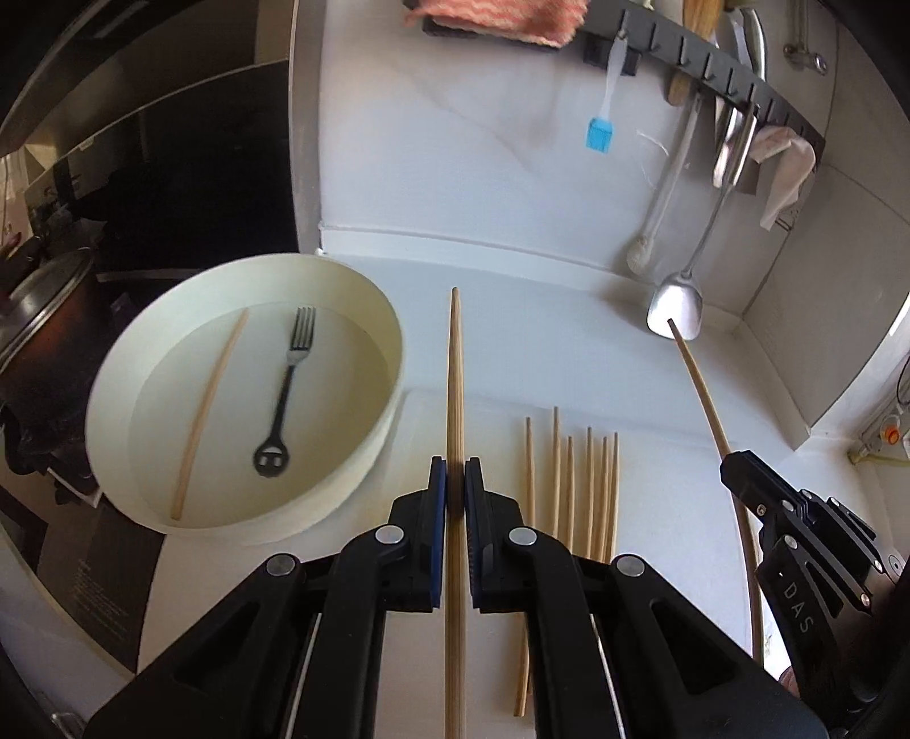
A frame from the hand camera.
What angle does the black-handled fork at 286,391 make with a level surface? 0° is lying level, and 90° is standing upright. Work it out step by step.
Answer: Ends: lower 267,477; upper 311,307
Axis, upper to lower (right, down, forward): (0.08, 0.75, -0.66)
Up: (0.16, -0.68, -0.72)
Result: 1 degree
